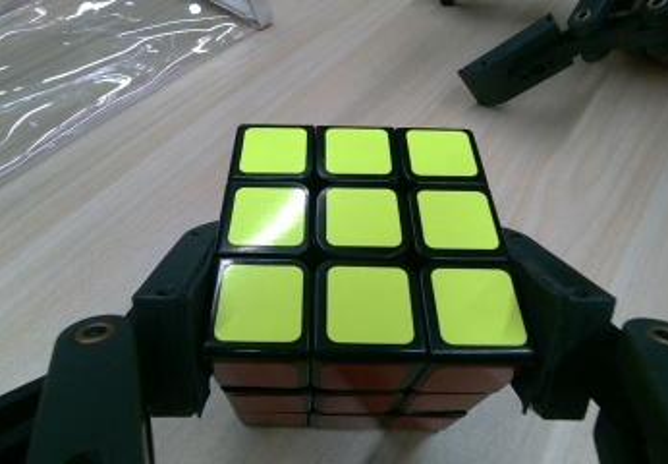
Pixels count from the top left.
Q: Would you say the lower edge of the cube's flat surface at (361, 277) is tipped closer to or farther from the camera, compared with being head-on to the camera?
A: Closer to the camera
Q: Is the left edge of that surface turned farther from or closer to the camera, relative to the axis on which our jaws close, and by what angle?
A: 1 degree closer to the camera
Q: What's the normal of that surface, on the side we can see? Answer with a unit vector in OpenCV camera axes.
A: [0.05, -0.55, -0.83]
